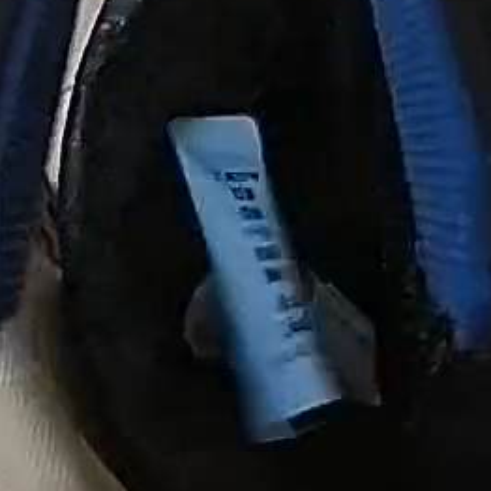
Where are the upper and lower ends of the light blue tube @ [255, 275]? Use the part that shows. [210, 112] and [303, 435]
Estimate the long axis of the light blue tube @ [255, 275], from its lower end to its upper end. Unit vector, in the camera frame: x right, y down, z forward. (-0.26, -0.96, 0.14)
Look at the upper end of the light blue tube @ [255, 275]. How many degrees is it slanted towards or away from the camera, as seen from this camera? Away by 7°.
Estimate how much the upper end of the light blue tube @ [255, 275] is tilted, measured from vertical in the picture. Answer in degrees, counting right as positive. -16
